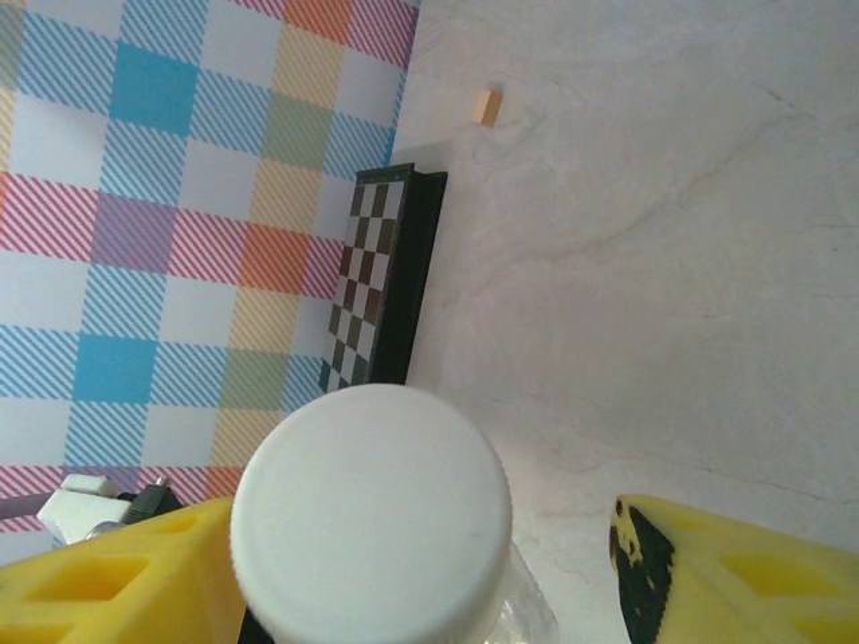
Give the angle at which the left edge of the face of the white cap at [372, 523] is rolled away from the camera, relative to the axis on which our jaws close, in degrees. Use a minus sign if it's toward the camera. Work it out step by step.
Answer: Normal (right, down, forward): (-0.05, -0.69, -0.72)
Line between the fingertips: (1.00, -0.01, 0.00)
Result: 2
